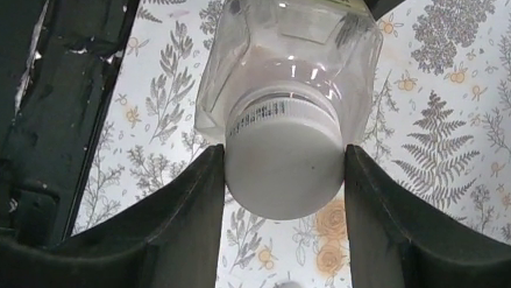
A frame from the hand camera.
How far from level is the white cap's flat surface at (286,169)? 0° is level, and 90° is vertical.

21°.

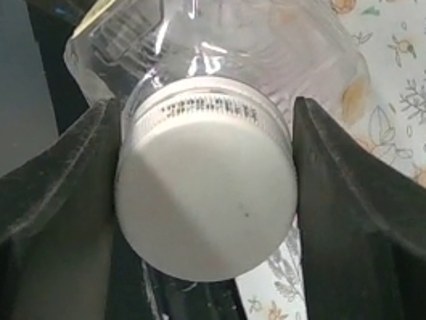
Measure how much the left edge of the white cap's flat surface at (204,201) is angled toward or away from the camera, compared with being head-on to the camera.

Toward by 2°.

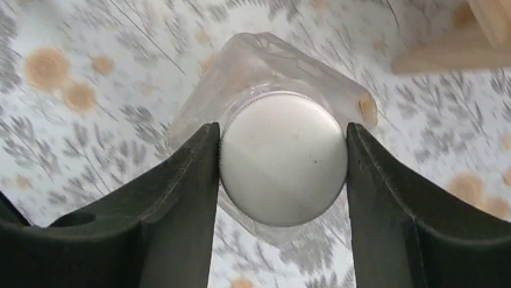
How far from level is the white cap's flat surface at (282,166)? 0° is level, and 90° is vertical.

5°.

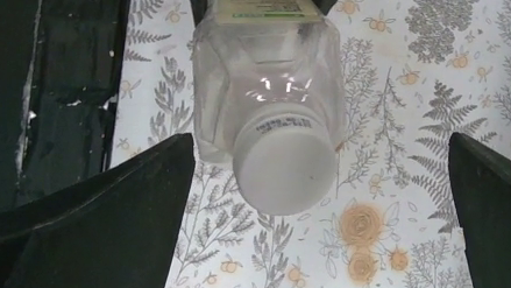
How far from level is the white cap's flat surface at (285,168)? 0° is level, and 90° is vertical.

22°.

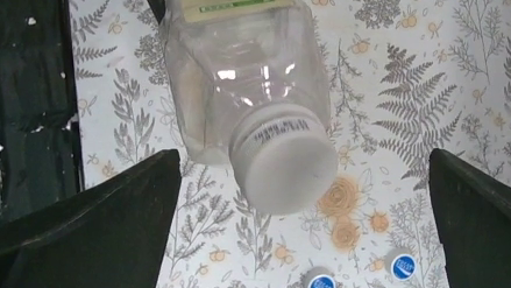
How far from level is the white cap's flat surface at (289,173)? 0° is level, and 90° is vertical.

32°.

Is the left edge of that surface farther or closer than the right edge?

Closer.

